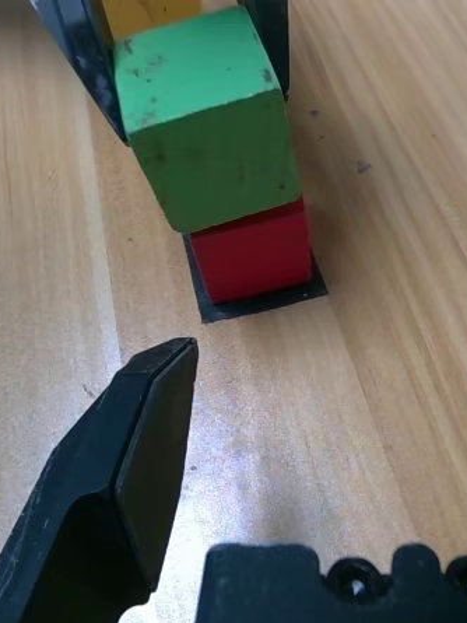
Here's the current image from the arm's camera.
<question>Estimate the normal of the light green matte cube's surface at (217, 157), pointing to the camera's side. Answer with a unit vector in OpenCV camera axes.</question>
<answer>(0.18, 0.79, -0.58)</answer>
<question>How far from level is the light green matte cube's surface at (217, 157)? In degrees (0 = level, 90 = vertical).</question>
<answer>87 deg.</answer>
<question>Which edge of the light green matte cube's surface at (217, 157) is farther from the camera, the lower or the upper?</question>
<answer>The lower edge.</answer>
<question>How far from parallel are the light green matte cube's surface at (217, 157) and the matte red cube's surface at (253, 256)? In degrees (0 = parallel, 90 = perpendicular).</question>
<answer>2 deg.</answer>
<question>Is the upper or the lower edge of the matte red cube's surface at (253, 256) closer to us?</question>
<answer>The upper edge.</answer>
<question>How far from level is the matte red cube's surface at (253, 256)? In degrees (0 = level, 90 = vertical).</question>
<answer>89 deg.</answer>
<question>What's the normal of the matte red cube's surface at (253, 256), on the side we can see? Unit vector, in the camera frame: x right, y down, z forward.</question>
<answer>(0.19, 0.81, -0.55)</answer>
